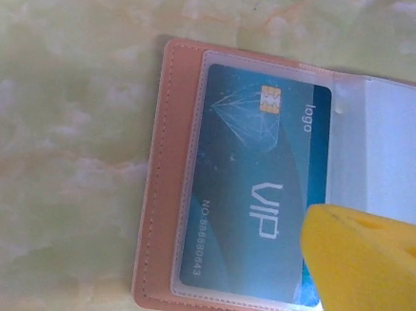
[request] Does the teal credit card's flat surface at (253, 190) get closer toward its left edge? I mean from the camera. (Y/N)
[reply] Y
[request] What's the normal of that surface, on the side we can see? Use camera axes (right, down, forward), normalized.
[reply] x=0.31, y=-0.01, z=-0.95
